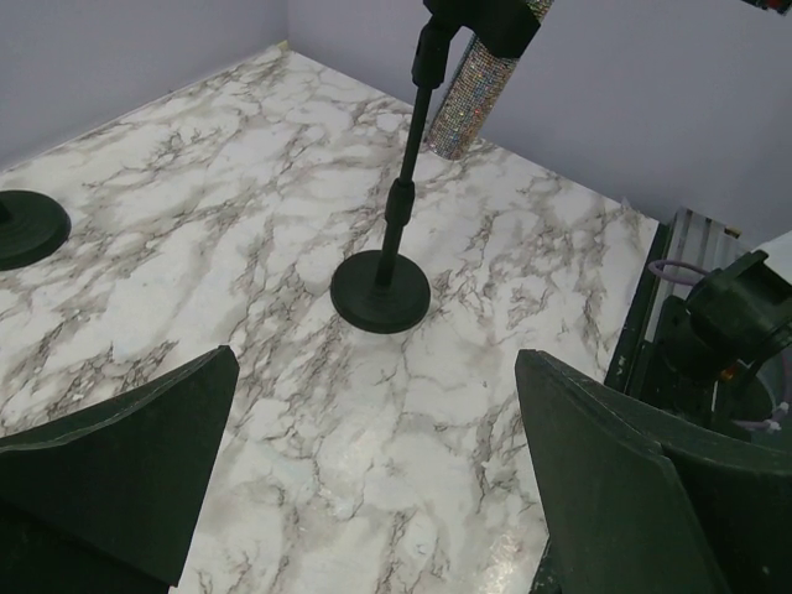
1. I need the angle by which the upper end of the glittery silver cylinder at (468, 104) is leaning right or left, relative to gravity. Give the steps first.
Ends: upper (495, 46); lower (443, 157)
Axis, lower to upper (right, down, forward): (0.31, -0.61, -0.73)
Up: (0.16, -0.63, -0.76)
Result: 9 degrees right.
